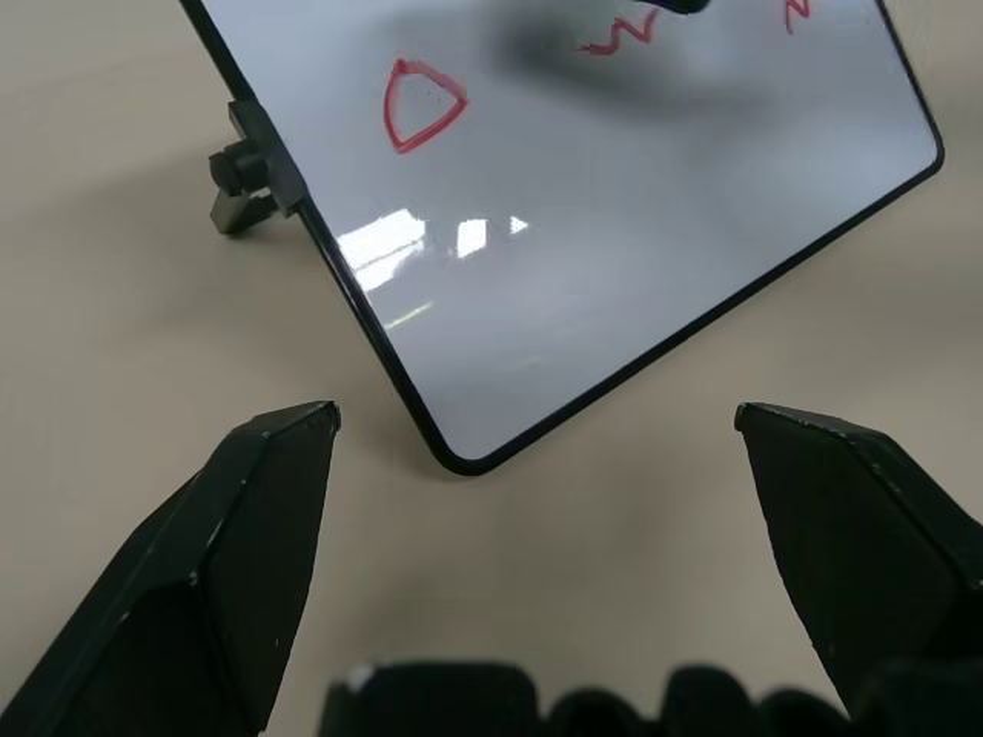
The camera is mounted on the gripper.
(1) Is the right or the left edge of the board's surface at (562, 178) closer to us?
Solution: left
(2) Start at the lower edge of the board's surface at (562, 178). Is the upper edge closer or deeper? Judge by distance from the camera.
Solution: deeper
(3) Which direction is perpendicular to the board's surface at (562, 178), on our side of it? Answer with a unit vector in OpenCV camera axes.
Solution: (0.36, -0.09, -0.93)
